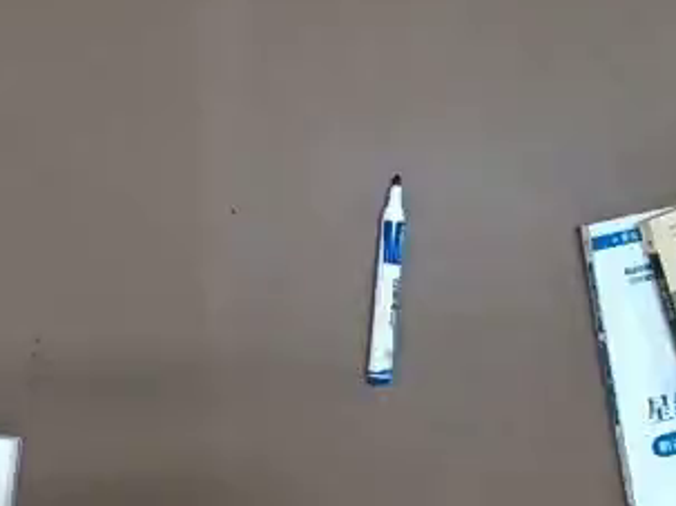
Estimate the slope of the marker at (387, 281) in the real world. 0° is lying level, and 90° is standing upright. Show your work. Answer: Ends: upper (397, 175); lower (378, 385)
Axis, lower to upper (right, down, forward): (0.08, -0.99, 0.06)
Up: (0.07, -0.04, -1.00)
Result: 1°
